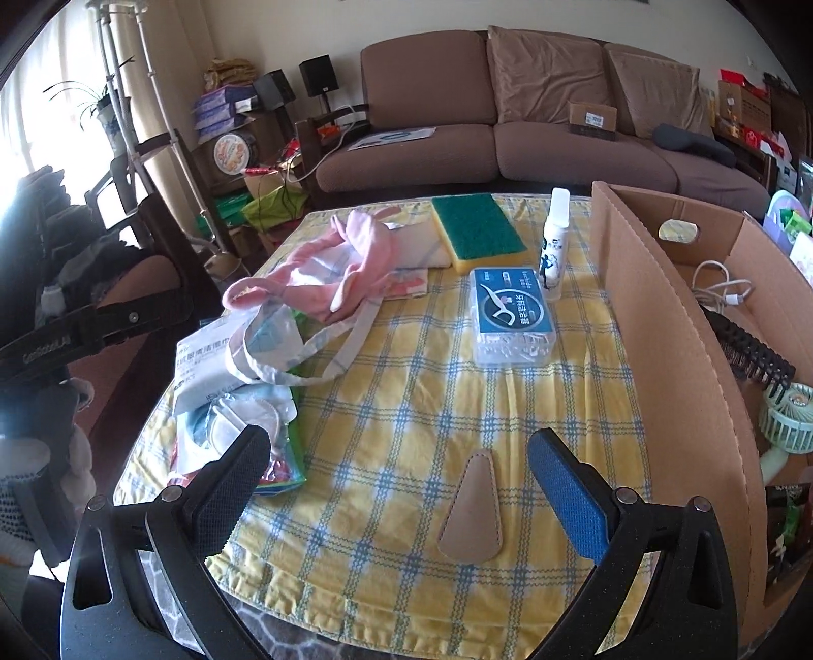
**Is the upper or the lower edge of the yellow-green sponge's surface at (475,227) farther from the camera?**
upper

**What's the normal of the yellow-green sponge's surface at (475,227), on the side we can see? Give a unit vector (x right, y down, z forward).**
(-0.05, -0.52, -0.85)

